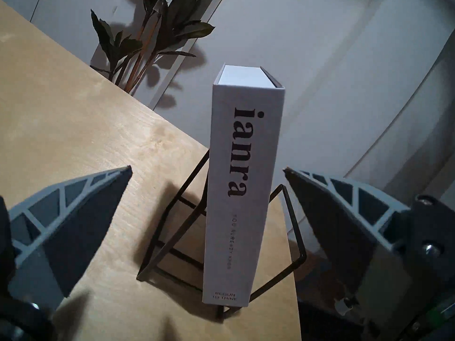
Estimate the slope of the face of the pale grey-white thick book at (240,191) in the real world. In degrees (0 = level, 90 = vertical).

88°.

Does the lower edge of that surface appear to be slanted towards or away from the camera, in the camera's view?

Away from the camera.

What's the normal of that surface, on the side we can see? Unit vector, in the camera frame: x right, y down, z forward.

[-0.01, 0.52, -0.85]

